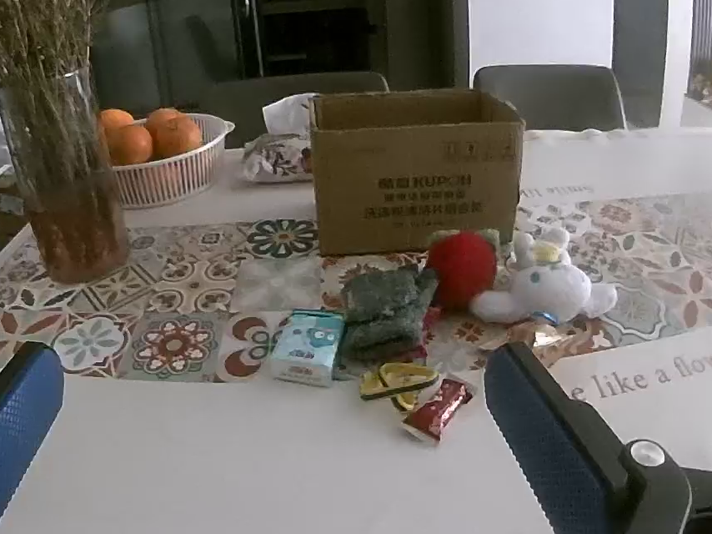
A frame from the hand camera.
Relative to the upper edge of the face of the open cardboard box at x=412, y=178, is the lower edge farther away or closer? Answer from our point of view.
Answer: farther away
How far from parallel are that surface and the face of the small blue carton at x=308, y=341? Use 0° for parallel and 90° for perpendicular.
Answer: 89°
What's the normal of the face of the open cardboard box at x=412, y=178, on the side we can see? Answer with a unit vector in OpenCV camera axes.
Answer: [0.06, 0.57, -0.82]
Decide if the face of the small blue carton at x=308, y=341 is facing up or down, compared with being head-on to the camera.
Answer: up
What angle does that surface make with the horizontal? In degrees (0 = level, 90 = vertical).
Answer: 1°
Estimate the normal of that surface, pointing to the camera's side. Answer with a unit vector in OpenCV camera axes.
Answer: [-0.01, -0.83, -0.56]
